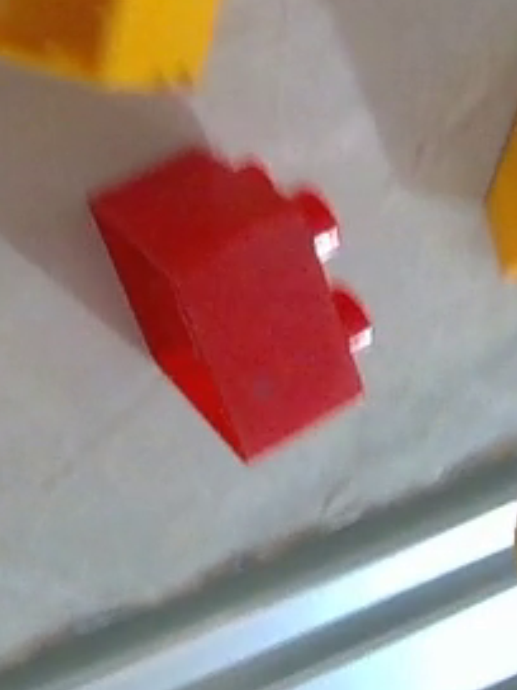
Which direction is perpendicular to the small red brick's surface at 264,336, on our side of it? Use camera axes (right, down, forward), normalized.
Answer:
x=0.43, y=0.42, z=-0.80
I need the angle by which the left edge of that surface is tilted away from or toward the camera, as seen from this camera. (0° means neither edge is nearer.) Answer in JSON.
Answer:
{"direction": "toward", "degrees": 29}
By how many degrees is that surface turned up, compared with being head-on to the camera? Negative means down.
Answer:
-28
